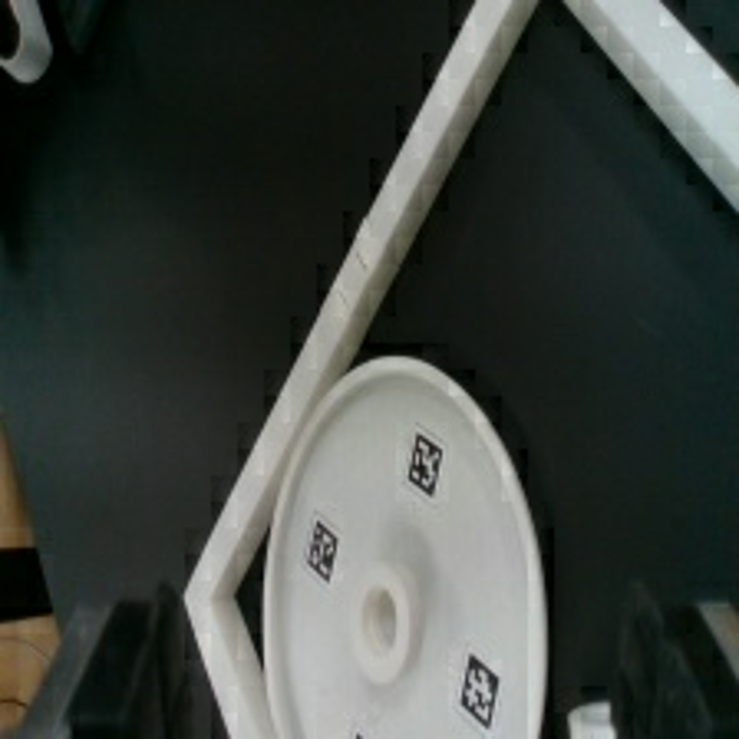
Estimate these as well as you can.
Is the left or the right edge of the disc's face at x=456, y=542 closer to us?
Right.
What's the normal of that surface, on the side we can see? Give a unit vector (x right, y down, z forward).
x=-0.42, y=-0.14, z=-0.90
